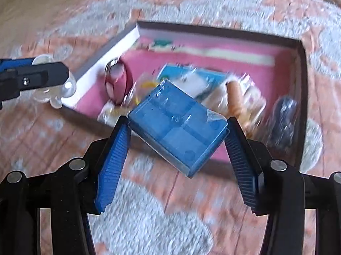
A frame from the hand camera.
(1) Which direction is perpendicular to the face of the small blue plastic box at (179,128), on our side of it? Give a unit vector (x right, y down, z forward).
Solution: x=-0.09, y=-0.31, z=-0.95
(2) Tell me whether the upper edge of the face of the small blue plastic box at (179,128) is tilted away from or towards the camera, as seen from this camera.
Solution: away
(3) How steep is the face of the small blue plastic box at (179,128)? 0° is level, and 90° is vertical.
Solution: 19 degrees
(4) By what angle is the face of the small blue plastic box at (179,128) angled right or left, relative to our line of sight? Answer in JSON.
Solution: {"direction": "left", "degrees": 3}
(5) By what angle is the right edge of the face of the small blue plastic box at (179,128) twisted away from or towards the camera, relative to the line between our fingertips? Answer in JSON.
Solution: {"direction": "towards", "degrees": 4}
